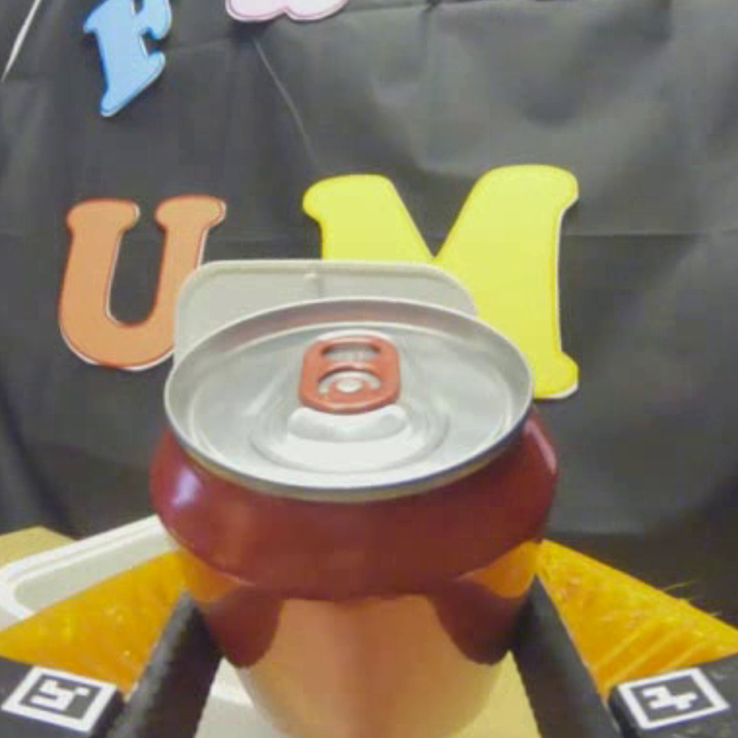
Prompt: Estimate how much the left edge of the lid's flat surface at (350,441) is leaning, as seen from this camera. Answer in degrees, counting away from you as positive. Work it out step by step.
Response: Normal (right, down, forward): x=-0.01, y=-0.74, z=-0.67
Result: 3

